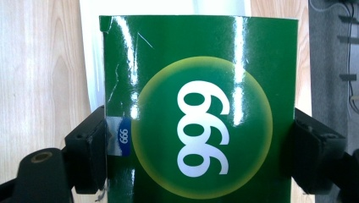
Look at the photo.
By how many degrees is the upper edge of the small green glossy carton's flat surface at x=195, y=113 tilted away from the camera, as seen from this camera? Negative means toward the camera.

-9

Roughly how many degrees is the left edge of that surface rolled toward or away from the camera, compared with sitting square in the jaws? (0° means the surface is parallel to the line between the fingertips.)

0 degrees

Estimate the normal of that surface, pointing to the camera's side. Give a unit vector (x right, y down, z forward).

x=0.01, y=0.09, z=-1.00

